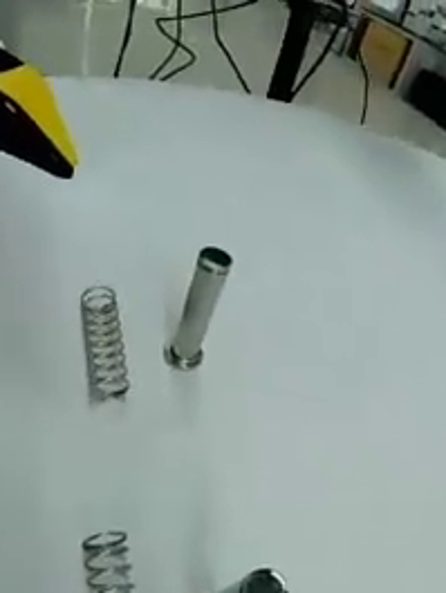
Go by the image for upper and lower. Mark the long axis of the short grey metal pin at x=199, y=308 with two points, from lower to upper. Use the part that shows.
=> x=178, y=368 and x=219, y=249
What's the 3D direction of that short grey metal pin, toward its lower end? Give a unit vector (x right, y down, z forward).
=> x=-0.29, y=0.73, z=0.63
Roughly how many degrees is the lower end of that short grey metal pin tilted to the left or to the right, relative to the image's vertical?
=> left by 19 degrees
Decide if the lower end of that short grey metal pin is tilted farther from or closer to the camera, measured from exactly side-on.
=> farther
